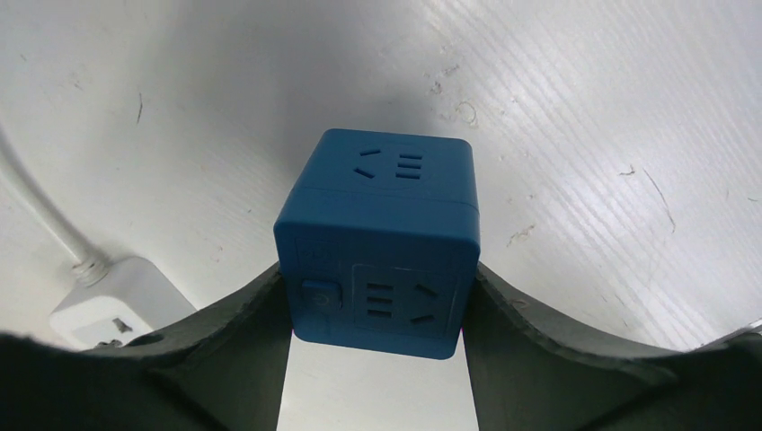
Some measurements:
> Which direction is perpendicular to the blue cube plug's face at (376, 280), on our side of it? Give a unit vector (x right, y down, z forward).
(-0.12, 0.56, -0.82)
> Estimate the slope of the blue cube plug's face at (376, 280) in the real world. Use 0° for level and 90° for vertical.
8°.
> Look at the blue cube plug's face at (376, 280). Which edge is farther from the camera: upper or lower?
The lower edge.
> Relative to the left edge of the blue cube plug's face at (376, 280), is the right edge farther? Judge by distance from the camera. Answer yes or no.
No.
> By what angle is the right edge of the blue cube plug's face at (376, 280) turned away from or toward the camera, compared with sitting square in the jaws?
7° toward the camera.
